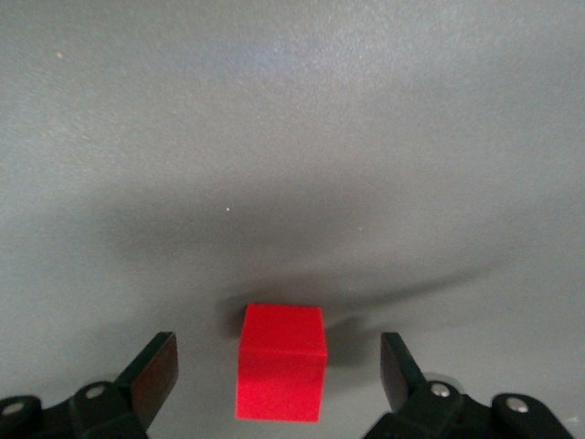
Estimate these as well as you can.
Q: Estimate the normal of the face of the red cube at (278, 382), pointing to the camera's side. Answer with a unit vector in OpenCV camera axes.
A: (-0.01, 0.24, -0.97)
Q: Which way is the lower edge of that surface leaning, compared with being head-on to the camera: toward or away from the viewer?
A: away from the viewer
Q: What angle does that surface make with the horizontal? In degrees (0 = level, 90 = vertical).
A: 2°
